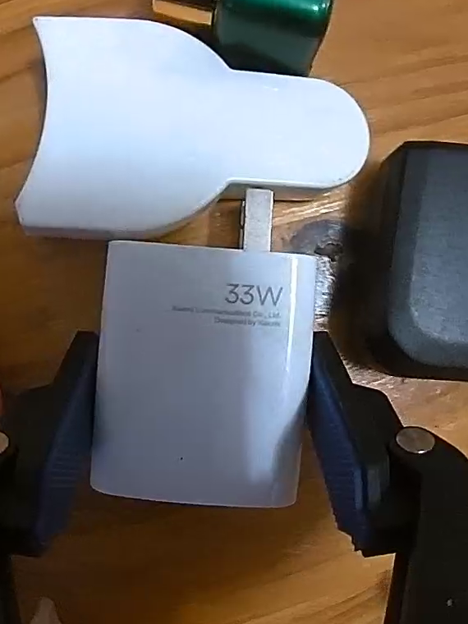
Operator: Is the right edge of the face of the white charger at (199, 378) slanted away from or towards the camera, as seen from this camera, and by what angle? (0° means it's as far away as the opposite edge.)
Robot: Away by 1 degree.
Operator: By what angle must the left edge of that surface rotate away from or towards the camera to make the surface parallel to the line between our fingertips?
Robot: 0 degrees.
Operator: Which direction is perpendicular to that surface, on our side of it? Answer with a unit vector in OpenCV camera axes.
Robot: x=0.09, y=-0.03, z=-1.00
